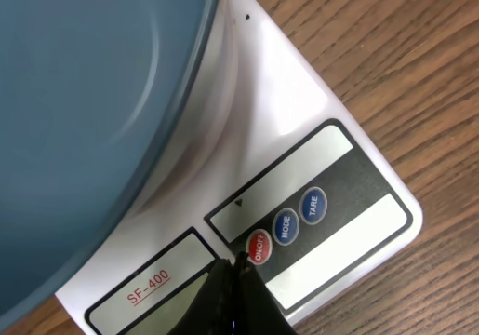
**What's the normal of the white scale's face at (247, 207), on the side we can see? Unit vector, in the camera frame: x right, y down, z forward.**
[-0.06, 0.10, -0.99]

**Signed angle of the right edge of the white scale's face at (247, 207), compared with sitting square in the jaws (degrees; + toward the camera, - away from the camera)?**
4

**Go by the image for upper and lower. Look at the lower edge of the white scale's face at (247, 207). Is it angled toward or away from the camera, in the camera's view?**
away

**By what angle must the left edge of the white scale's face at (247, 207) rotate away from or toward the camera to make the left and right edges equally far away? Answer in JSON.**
{"turn": "toward", "degrees": 2}

